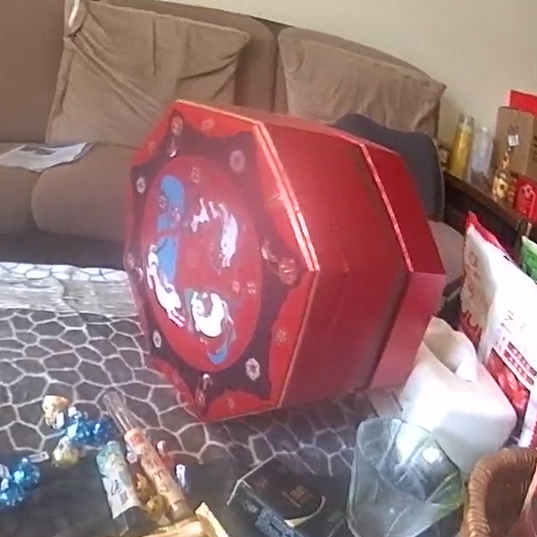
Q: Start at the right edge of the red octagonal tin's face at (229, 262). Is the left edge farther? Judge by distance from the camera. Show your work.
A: Normal (right, down, forward): [-0.76, 0.05, -0.65]
Result: Yes.
